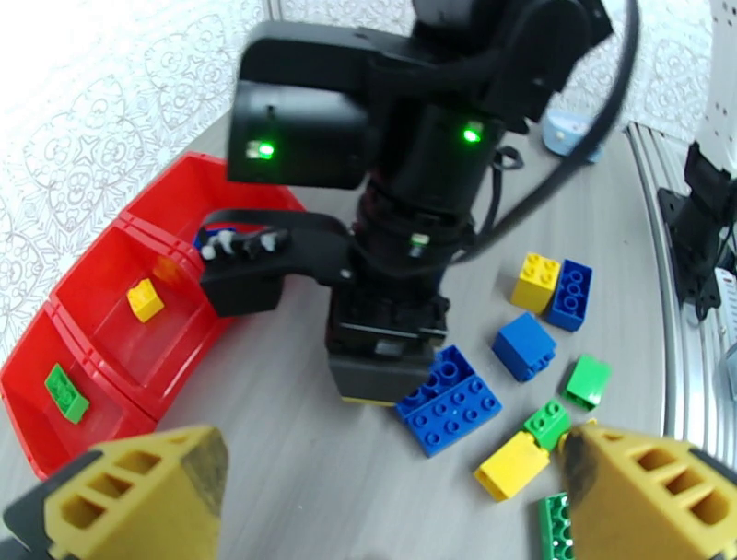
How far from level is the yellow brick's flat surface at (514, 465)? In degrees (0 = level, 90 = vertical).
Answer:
0 deg
